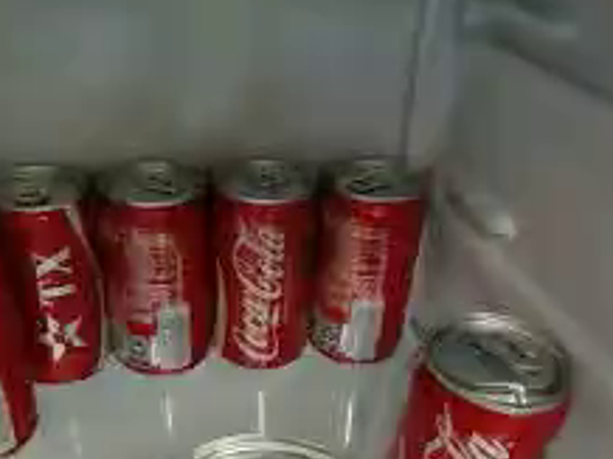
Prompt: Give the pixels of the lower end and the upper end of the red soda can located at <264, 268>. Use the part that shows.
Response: <262, 367> and <265, 162>

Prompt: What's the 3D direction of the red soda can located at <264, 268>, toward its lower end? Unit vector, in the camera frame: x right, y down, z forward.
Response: (-0.04, 0.95, 0.31)

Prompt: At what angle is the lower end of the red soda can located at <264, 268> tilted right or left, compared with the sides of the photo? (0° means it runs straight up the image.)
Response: 1° left

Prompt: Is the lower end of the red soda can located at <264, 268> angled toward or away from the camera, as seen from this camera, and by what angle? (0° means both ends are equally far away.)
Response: 22° away

